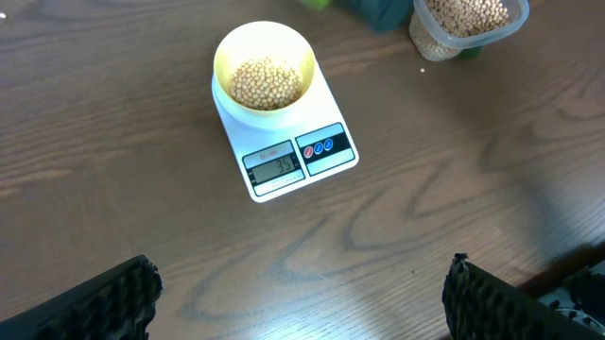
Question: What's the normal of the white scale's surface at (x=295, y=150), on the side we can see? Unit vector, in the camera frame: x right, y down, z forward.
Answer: (0.13, -0.16, -0.98)

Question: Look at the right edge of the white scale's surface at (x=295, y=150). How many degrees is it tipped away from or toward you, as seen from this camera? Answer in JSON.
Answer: {"direction": "away", "degrees": 7}

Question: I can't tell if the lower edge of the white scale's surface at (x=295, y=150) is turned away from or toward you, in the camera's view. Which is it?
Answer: toward

